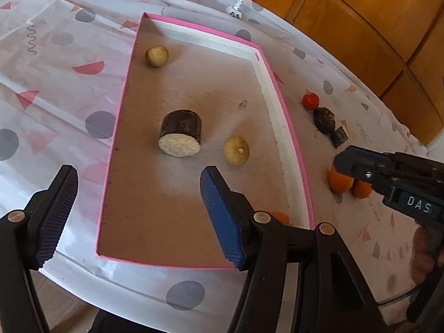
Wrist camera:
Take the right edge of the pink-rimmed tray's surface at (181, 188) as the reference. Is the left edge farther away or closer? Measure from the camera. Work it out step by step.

Normal (right, down, forward): [0.46, -0.43, -0.78]
Result: closer

